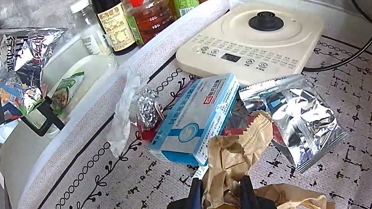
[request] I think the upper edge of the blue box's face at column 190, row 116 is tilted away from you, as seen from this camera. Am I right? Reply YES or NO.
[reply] YES
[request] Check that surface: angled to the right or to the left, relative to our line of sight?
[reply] to the left
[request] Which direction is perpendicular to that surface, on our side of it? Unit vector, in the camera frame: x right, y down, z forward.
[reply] x=-0.54, y=-0.69, z=-0.49
